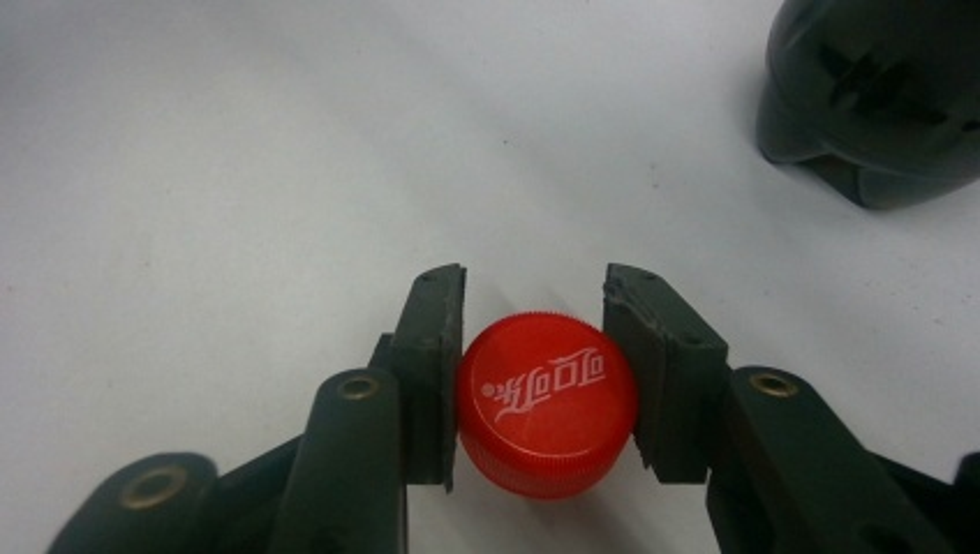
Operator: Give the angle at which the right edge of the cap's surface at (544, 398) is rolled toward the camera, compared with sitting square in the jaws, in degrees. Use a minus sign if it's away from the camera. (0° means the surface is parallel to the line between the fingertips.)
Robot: 1
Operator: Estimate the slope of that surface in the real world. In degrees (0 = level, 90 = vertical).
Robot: 14 degrees
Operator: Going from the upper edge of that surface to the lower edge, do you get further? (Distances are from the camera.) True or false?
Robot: false
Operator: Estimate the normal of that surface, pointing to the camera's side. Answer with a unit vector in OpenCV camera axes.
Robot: (0.00, -0.59, -0.81)
